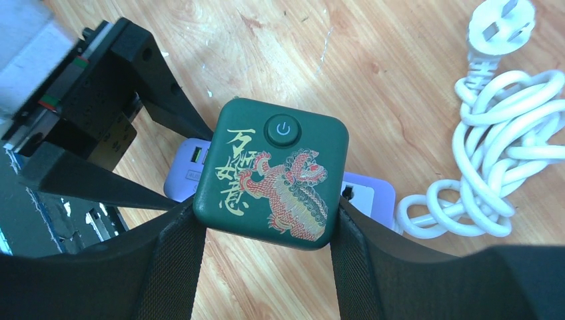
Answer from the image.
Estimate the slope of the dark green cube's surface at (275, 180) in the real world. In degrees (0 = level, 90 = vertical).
18 degrees
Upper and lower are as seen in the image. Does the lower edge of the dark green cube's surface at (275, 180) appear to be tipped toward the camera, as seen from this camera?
yep
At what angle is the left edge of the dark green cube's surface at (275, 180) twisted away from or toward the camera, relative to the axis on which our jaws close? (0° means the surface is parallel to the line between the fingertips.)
toward the camera by 1 degree
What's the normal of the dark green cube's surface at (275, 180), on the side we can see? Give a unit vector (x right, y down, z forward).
(0.02, -0.25, -0.97)
